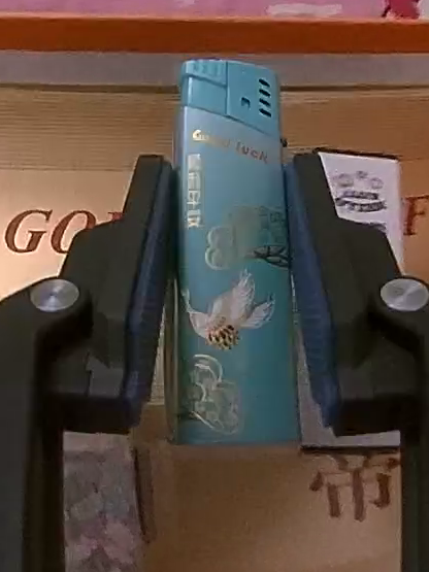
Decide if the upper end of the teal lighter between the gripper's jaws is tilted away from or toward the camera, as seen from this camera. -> Away.
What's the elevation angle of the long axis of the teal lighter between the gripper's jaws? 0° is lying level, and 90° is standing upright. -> 1 degree.
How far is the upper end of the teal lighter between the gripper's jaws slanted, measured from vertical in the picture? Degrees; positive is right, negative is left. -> -1
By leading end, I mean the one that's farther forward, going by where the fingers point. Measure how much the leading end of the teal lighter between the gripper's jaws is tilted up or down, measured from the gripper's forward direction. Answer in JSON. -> {"direction": "up", "degrees": 38}
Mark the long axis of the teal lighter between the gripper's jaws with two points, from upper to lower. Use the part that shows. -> 230,60 and 234,444
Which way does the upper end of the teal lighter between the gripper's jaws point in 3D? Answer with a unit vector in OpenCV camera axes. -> (0.00, -0.98, 0.20)
